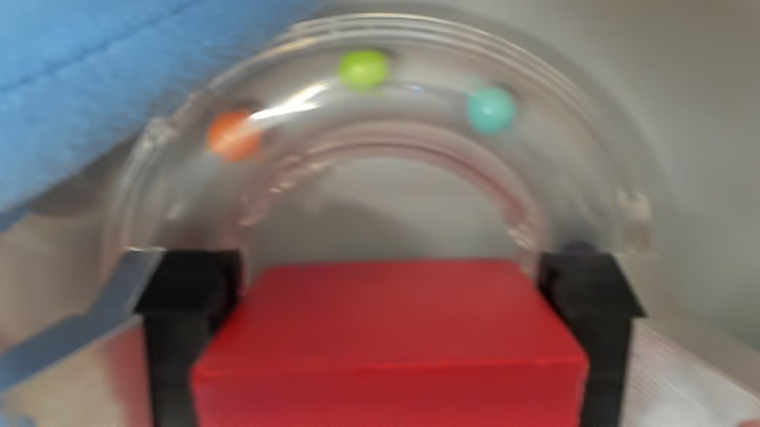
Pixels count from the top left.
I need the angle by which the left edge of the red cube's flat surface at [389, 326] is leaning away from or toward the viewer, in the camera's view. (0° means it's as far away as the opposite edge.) 2° away.
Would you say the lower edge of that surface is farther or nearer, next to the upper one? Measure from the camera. Nearer.
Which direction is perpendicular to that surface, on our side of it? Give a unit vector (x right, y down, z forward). [-0.01, -0.96, -0.29]
